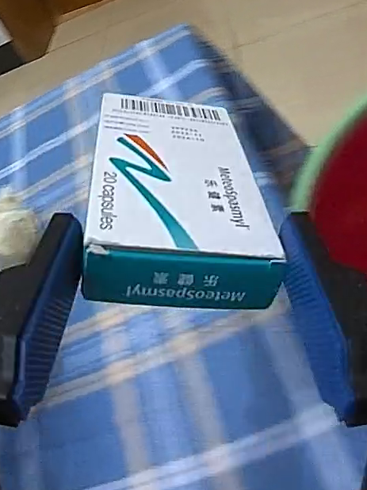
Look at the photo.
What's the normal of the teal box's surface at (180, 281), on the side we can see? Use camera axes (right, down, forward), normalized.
[0.08, 0.60, -0.79]
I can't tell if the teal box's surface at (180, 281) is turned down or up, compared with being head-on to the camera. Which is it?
down
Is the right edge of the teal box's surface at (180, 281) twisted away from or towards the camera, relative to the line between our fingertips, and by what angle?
away by 4 deg
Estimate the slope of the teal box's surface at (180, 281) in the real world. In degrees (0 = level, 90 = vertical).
76 deg
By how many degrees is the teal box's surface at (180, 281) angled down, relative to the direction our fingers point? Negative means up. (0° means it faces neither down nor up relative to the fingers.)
5
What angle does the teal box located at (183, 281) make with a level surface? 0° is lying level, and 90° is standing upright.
34 deg
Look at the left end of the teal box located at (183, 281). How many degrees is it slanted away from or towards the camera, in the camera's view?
towards by 10 deg
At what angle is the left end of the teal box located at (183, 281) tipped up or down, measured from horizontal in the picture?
up by 4 deg
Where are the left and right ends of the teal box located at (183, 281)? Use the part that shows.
(82, 272) and (284, 284)
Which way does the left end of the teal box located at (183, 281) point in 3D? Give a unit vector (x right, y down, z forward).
[-0.98, -0.08, -0.16]
